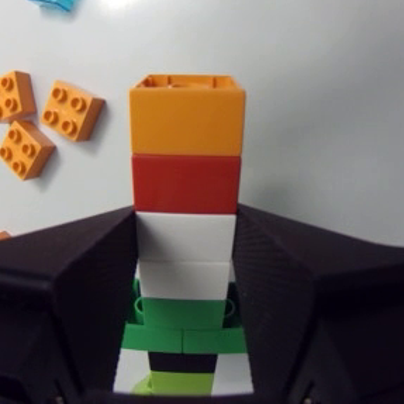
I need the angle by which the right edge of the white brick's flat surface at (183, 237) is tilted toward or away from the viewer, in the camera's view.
3 degrees toward
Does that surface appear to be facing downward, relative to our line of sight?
yes
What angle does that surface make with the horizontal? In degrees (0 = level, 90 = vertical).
17 degrees
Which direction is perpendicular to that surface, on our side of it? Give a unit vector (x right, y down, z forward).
[0.01, 0.49, -0.87]
